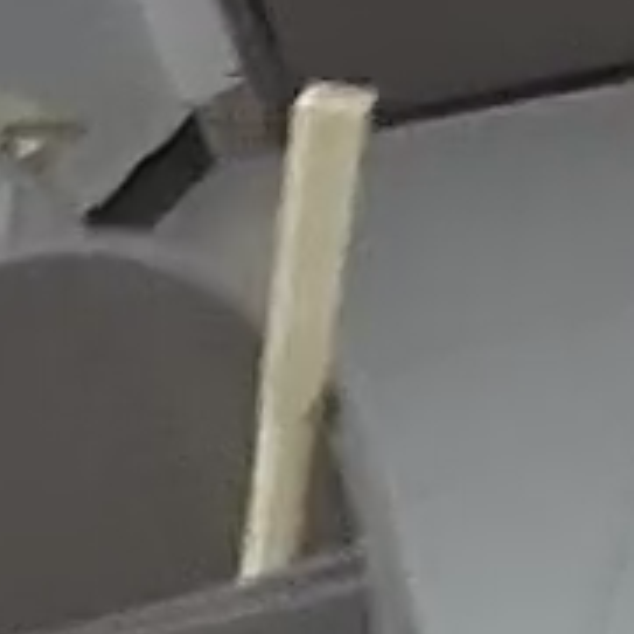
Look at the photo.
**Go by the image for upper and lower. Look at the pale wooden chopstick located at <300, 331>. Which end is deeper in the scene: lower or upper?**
lower

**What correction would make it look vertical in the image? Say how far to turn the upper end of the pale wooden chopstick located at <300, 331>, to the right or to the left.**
turn it 8° left

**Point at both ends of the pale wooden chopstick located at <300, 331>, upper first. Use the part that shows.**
<334, 83> and <267, 579>

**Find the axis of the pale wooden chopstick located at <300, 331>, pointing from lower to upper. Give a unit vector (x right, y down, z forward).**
[0.12, -0.91, -0.39]

